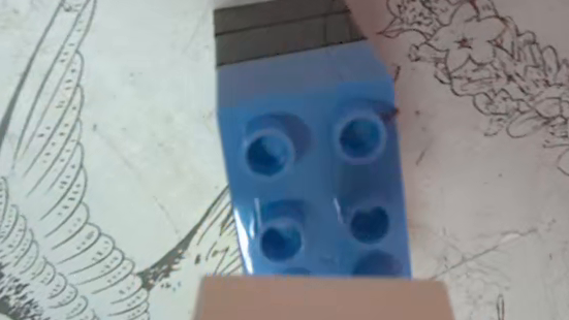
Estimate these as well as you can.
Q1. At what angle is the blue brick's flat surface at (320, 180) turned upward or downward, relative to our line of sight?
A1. 25° down

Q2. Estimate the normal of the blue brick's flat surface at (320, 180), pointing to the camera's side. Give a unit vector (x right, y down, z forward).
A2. [0.07, 0.40, -0.91]

